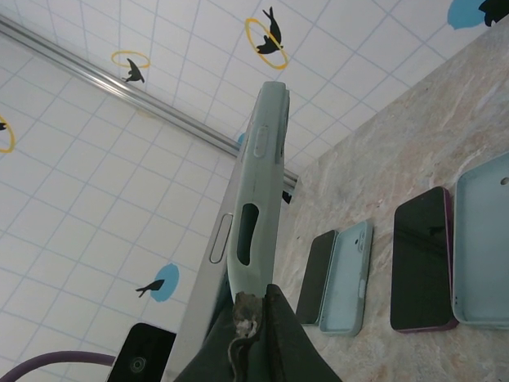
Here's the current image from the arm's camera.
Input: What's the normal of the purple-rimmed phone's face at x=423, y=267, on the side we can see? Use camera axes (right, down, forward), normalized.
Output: (-0.88, -0.43, -0.21)
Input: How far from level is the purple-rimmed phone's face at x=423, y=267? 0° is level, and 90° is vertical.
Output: 2 degrees
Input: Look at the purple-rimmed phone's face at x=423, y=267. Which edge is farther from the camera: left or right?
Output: left
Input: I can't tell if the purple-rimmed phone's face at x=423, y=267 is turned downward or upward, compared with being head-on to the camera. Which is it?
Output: up
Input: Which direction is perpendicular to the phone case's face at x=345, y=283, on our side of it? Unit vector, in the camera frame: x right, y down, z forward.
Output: (-0.87, -0.45, -0.19)
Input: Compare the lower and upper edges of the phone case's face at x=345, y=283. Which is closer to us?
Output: lower
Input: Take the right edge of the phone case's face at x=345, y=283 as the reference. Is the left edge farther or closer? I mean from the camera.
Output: farther
